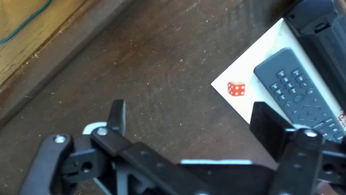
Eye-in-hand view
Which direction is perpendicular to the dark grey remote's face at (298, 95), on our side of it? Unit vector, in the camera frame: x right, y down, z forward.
(0.07, 0.48, -0.88)
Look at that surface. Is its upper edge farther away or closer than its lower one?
Closer.
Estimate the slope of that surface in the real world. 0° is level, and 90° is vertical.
12°.
